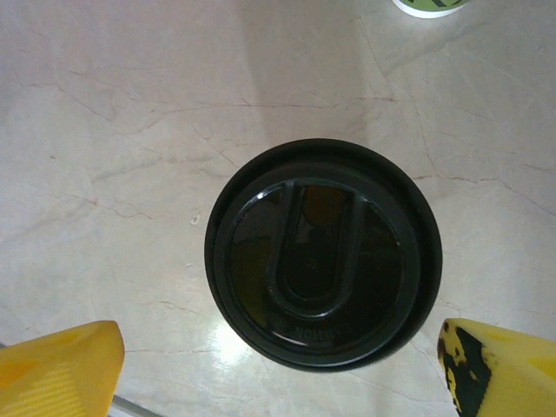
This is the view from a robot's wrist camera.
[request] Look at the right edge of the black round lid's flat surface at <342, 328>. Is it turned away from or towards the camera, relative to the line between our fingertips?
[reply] Towards.
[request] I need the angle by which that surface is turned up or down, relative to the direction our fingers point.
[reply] Up by 24°.
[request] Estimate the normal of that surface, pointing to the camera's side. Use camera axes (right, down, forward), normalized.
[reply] [-0.18, 0.04, -0.98]
